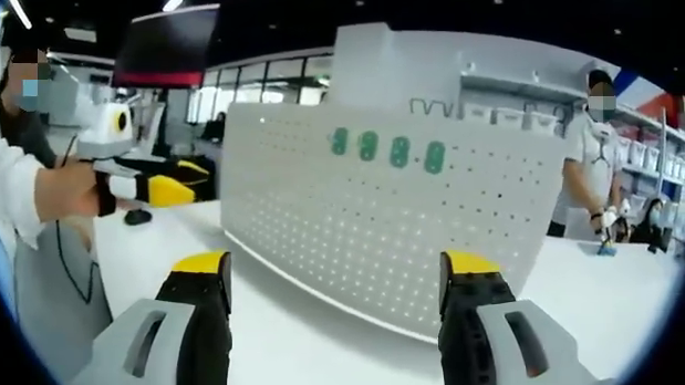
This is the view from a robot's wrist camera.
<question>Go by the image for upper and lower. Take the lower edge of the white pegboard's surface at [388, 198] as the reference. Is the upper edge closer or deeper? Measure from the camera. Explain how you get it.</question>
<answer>Normal (right, down, forward): [-0.52, 0.15, -0.84]
Result: Closer</answer>
